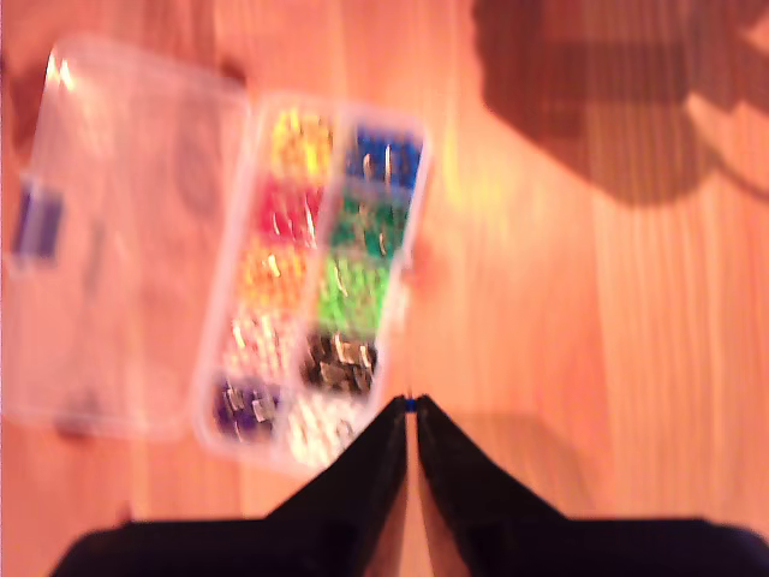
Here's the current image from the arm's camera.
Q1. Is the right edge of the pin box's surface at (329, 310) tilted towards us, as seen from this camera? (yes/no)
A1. Yes.

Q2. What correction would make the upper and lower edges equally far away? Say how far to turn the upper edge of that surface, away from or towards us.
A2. 0 degrees.

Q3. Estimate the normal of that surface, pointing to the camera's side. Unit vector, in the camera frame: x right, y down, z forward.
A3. (-0.25, -0.04, -0.97)

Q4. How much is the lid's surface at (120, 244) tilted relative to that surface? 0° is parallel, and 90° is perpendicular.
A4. 5 degrees.

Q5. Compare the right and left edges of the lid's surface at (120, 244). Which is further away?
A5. Left.

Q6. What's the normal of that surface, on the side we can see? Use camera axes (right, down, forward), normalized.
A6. (-0.17, -0.02, -0.99)

